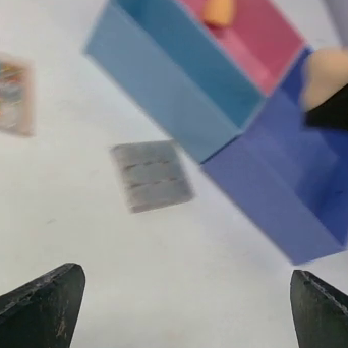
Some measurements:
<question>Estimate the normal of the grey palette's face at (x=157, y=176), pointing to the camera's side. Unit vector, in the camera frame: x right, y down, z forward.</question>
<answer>x=0.49, y=-0.40, z=-0.78</answer>
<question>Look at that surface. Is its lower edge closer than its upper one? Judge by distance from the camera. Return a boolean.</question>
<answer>true</answer>
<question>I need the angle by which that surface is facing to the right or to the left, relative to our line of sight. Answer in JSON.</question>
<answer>{"direction": "right", "degrees": 30}</answer>
